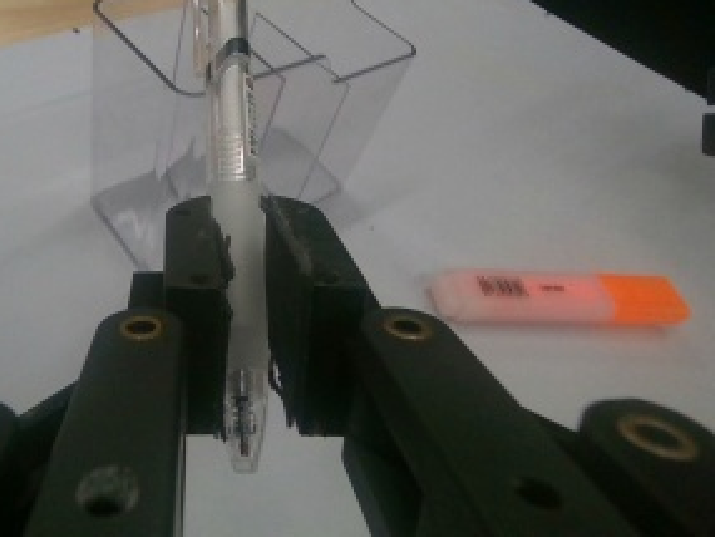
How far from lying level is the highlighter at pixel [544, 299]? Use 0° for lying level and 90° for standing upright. 1°
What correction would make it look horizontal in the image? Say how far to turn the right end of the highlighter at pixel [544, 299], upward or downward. turn it 1° up
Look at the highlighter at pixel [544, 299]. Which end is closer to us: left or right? left
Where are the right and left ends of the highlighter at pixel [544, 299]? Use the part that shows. [688, 303] and [430, 296]
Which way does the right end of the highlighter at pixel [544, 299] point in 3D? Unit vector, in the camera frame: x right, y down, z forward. [0.90, 0.02, 0.43]
